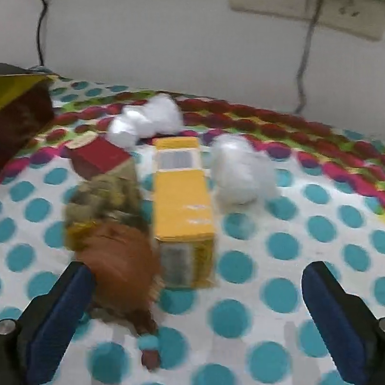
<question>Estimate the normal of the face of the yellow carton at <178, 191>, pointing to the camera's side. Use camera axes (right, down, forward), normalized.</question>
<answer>x=0.02, y=-0.72, z=-0.70</answer>
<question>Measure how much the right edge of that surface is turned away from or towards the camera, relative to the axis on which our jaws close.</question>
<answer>away by 2 deg</answer>
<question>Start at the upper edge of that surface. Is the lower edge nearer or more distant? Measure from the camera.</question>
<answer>nearer</answer>
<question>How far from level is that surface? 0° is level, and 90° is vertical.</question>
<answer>1 deg</answer>
